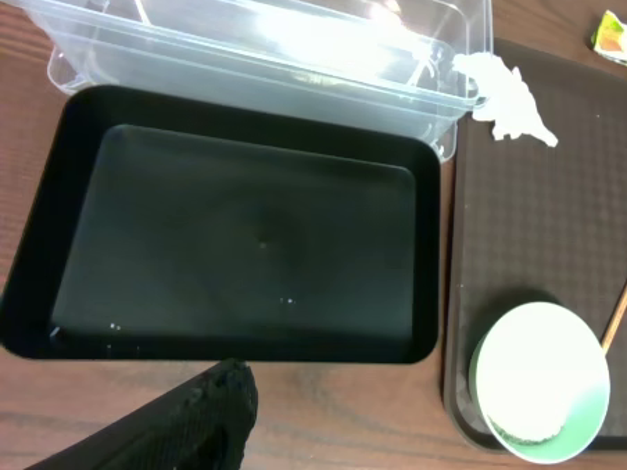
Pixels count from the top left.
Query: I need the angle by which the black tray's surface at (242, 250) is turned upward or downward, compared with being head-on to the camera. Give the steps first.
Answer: Normal (right, down, forward): x=0.07, y=-0.27, z=-0.96
Result: Up by 14 degrees.
